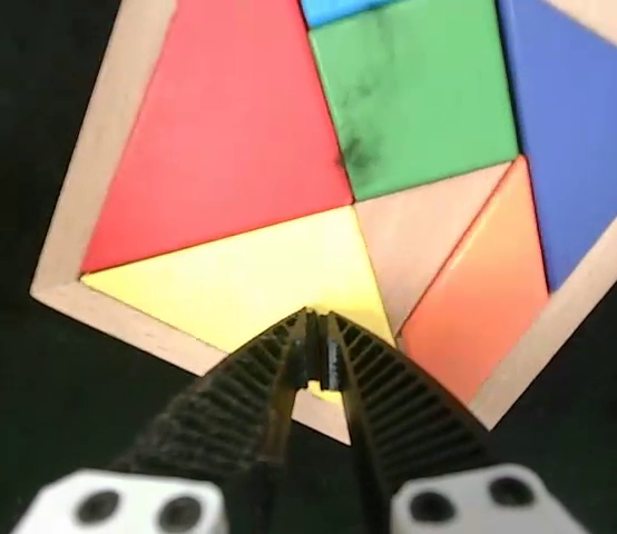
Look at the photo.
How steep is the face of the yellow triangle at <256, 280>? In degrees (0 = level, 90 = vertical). 0 deg.
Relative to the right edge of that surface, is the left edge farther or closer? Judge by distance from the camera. Farther.
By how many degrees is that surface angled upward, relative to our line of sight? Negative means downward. -25
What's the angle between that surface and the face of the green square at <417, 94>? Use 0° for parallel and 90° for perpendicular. 2 deg.
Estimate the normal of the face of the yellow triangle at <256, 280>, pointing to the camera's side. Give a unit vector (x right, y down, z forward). x=-0.12, y=0.39, z=-0.91
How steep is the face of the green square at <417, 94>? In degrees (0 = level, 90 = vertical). 2 deg.
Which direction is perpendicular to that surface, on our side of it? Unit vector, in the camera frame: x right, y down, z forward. x=-0.13, y=0.36, z=-0.92
